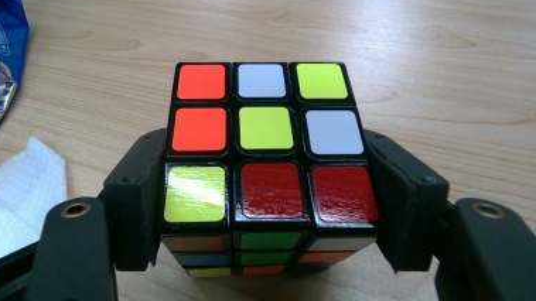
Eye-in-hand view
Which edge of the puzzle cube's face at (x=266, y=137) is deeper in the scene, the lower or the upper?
the upper edge
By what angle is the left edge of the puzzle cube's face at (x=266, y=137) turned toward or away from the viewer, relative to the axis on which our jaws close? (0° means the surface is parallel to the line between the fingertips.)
toward the viewer by 2 deg
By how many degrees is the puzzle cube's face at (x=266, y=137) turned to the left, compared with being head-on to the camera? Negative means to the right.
-8
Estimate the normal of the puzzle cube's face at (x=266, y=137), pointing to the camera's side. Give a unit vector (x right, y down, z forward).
(0.13, -0.42, -0.90)
